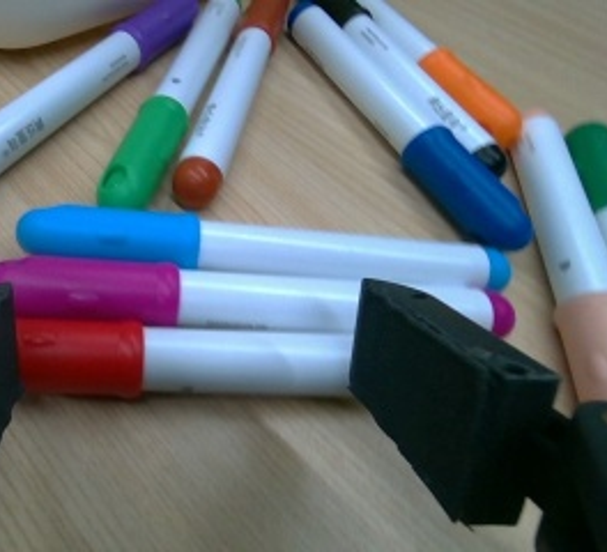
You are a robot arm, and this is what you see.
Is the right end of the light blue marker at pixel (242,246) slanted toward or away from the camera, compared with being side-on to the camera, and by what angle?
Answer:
18° away from the camera.
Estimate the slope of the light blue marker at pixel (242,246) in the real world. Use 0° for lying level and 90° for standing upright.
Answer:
0°.
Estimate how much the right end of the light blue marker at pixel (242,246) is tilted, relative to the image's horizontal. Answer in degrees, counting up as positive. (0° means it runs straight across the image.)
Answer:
-5
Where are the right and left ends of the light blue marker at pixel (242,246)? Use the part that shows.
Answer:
(509,272) and (17,226)
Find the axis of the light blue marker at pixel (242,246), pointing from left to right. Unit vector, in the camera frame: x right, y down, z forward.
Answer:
x=0.93, y=0.09, z=0.36
